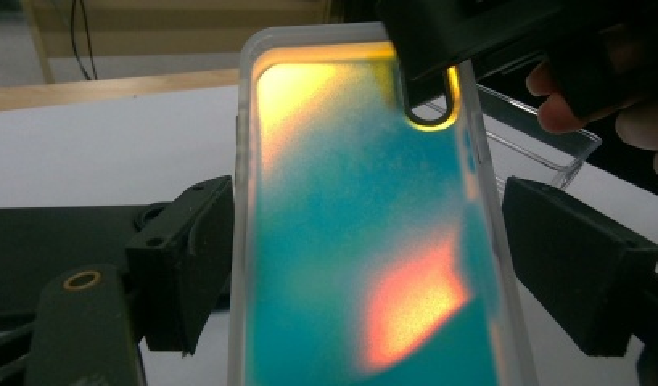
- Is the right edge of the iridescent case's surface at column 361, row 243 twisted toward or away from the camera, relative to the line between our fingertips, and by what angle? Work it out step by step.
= Normal (right, down, forward): (-0.04, -0.34, -0.94)
Line between the fingertips: (1.00, 0.00, -0.01)
Result: toward by 2 deg
